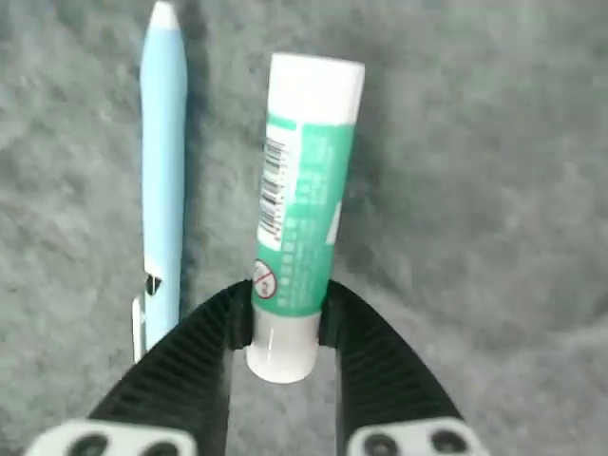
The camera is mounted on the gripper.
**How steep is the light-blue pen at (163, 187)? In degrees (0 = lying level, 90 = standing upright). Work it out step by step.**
Ends: upper (167, 1); lower (158, 360)
Axis, lower to upper (right, down, forward): [0.17, -0.87, -0.45]
Up: [-0.04, 0.46, -0.89]
Result: 0°

